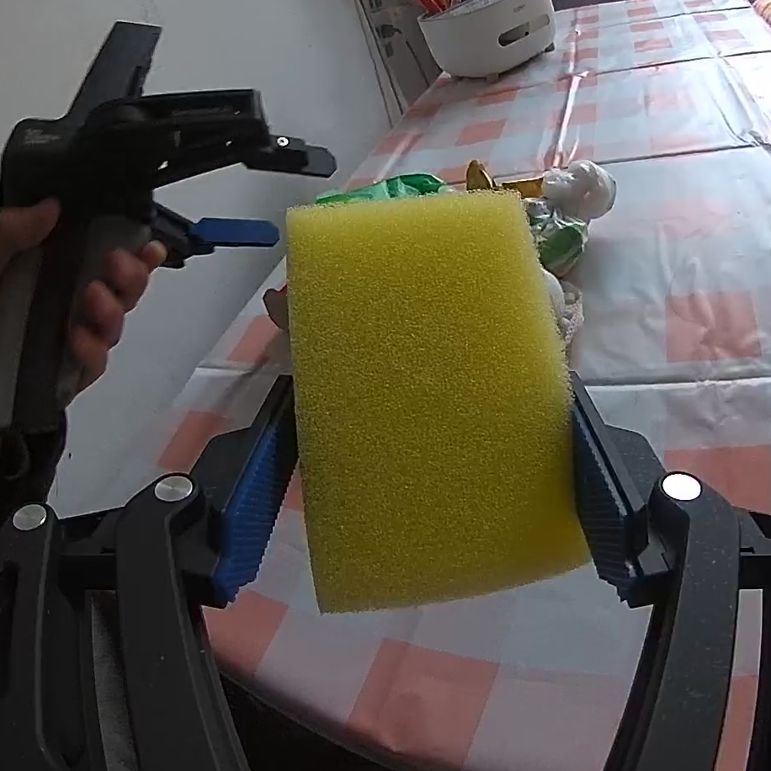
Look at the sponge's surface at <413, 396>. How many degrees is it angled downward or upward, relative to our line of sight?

12 degrees up

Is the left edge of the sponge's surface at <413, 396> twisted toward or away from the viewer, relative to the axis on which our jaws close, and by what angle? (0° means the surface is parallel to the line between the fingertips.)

2 degrees toward

